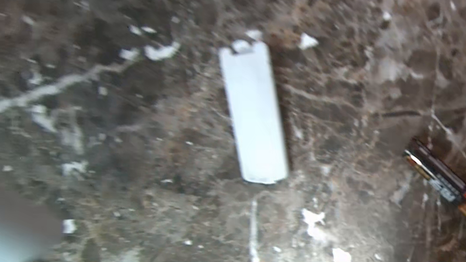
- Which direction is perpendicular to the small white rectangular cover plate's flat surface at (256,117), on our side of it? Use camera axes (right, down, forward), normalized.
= [-0.59, 0.11, -0.80]
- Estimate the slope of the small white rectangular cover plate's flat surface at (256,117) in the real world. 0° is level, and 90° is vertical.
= 7 deg
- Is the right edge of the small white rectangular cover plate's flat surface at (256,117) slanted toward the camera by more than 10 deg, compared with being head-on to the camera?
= yes
